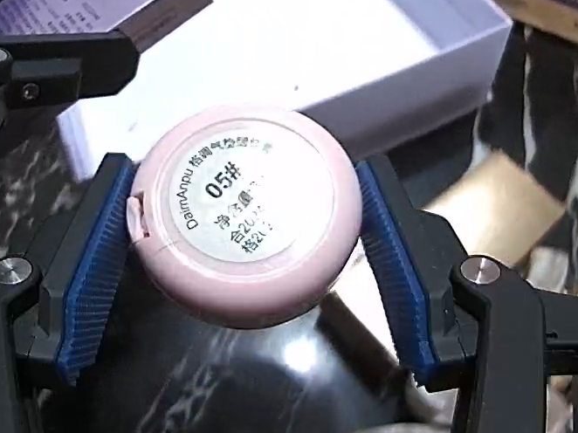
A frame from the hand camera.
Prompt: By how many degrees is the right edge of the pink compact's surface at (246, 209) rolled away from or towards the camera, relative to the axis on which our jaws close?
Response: 3° towards

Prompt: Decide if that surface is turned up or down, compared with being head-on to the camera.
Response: Up

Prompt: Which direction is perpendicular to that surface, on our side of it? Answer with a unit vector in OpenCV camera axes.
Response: [0.01, -0.32, -0.95]

